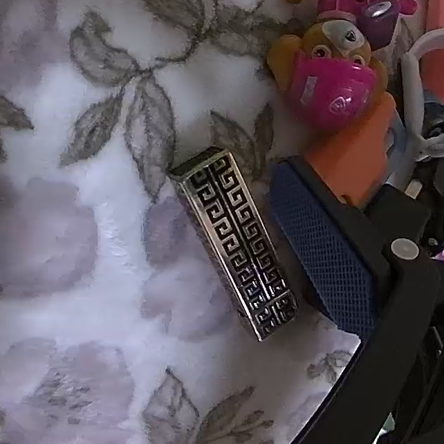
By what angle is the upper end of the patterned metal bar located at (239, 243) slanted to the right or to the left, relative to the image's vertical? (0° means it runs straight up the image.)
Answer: 24 degrees left
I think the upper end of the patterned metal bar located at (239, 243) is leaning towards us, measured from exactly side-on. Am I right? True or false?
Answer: True
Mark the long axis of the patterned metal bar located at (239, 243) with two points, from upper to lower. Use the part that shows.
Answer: (197, 153) and (278, 333)
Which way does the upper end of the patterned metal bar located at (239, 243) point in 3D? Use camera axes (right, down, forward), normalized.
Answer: (-0.39, -0.83, -0.40)
